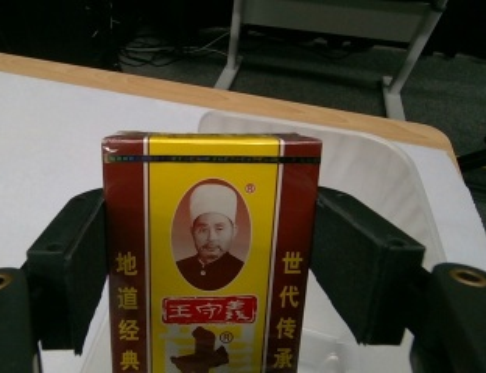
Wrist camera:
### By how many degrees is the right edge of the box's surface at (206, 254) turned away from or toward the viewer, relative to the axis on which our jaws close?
0°.

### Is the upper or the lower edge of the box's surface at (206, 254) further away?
The lower edge.

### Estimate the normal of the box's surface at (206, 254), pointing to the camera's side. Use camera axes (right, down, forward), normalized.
(0.18, 0.22, -0.96)

